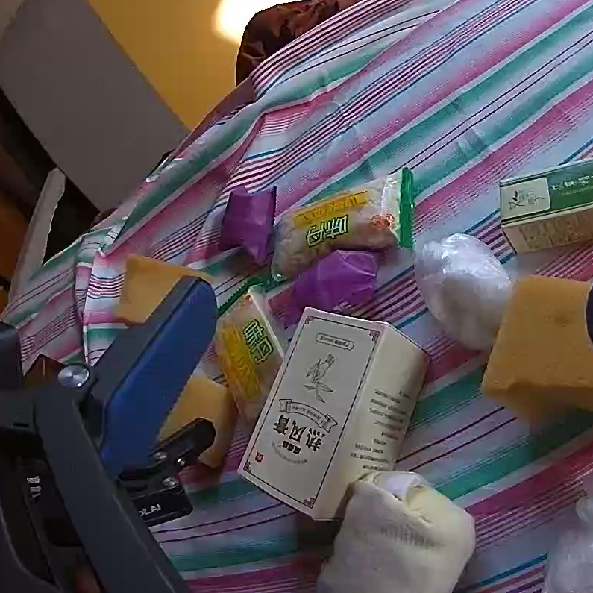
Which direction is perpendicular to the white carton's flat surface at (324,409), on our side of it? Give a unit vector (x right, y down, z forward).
(-0.62, -0.41, -0.67)
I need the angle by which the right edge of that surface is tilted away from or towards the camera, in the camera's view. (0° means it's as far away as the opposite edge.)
Towards the camera by 37°.
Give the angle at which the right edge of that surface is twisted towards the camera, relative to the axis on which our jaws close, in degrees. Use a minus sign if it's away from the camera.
29
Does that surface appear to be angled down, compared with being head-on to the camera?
No.
